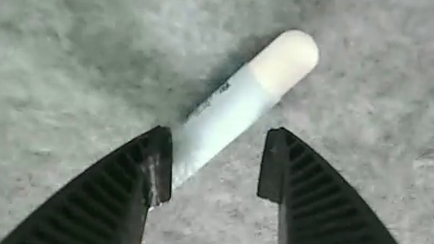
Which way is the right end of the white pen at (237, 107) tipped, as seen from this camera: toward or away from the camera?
Toward.

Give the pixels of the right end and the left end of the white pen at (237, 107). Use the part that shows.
(314, 40) and (159, 174)

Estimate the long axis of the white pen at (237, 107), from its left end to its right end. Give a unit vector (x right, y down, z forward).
[0.71, -0.62, -0.34]

